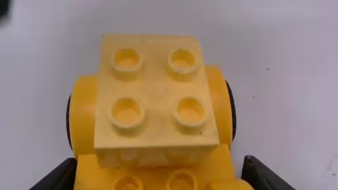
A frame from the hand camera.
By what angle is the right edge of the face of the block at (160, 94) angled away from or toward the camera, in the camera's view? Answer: Away by 2°.
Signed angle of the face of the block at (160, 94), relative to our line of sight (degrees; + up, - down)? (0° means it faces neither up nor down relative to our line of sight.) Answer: 25
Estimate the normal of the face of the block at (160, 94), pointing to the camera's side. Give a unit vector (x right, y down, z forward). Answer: (0.06, -0.42, -0.91)
